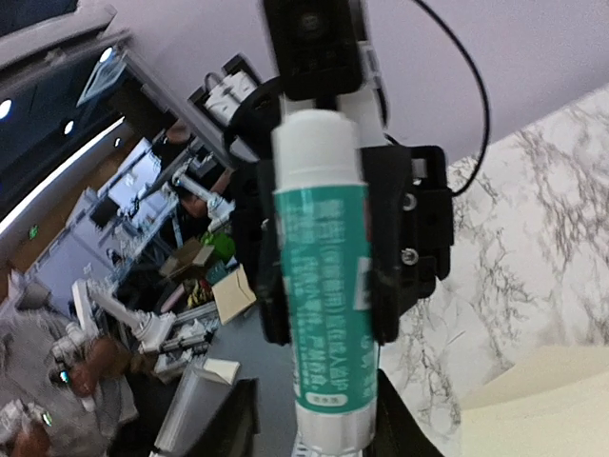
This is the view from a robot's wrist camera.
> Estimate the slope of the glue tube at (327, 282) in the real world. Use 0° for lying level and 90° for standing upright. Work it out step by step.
Ends: upper (310, 109); lower (339, 454)
Axis, lower to upper (right, down, forward): x=-0.09, y=-1.00, z=0.01
Up: x=-0.62, y=-0.66, z=-0.42
Result: 45°.
